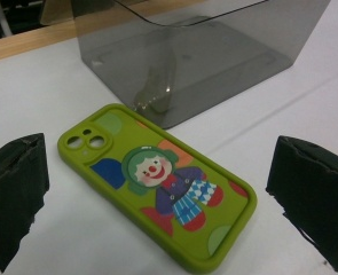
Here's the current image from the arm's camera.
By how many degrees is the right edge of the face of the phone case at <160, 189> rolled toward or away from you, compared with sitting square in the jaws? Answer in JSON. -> {"direction": "away", "degrees": 1}
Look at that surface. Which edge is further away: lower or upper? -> The upper edge
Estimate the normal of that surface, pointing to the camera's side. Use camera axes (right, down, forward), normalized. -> [0.12, -0.65, -0.75]
